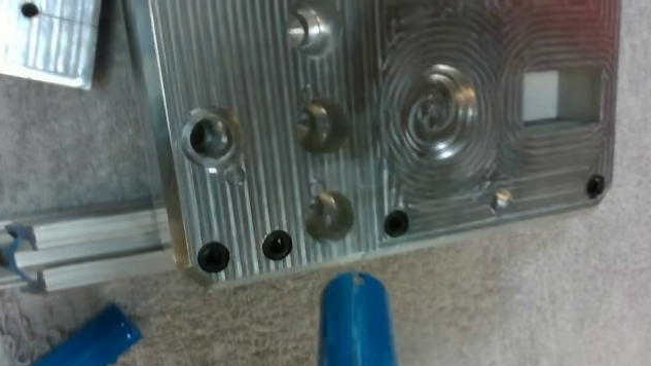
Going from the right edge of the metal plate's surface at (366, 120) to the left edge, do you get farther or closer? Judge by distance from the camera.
closer
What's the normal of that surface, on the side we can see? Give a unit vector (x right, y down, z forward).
x=0.39, y=0.13, z=-0.91
